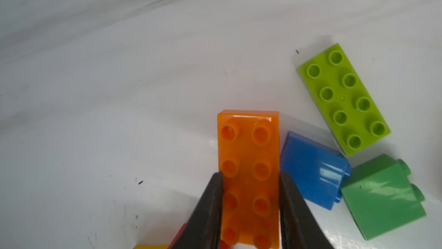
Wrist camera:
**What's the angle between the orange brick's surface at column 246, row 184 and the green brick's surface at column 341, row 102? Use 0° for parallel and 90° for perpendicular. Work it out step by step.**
Normal (right, down, forward): x=-0.27, y=0.14, z=-0.95
Other normal: x=-0.28, y=0.19, z=-0.94
Result: 3 degrees

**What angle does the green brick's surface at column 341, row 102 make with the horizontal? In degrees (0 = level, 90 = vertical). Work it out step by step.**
Normal (right, down, forward): x=-0.28, y=0.19, z=-0.94
Up: x=-0.29, y=0.18, z=-0.94
Result: 1 degree

